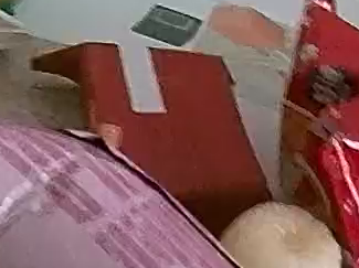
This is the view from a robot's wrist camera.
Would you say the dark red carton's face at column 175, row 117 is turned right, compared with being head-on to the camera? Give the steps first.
Normal (right, down, forward): [0.22, -0.69, -0.69]
Result: Yes.

